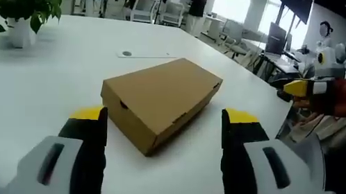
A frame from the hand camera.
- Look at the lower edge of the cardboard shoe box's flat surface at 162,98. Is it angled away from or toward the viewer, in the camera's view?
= toward
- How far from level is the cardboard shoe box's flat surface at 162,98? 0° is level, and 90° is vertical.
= 1 degree
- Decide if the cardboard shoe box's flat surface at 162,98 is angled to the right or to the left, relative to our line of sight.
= right
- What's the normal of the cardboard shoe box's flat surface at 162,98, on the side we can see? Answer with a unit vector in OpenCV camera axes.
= [0.28, -0.74, -0.61]
